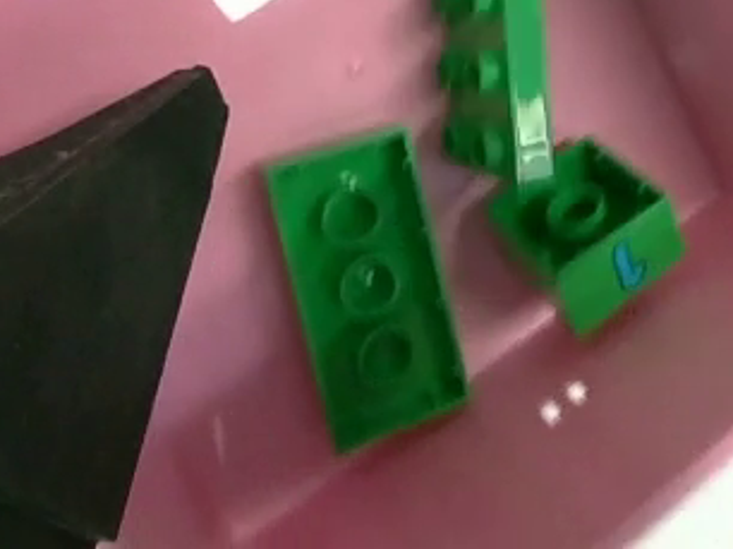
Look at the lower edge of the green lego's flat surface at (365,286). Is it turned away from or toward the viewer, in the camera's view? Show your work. Normal (right, down, forward): x=0.22, y=0.19, z=-0.96
Result: away from the viewer
